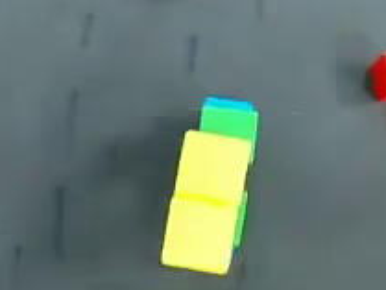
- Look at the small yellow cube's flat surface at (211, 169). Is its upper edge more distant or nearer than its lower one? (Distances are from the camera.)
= More distant.
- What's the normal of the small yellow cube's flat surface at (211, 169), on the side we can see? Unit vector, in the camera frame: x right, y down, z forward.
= x=-0.03, y=-0.20, z=-0.98
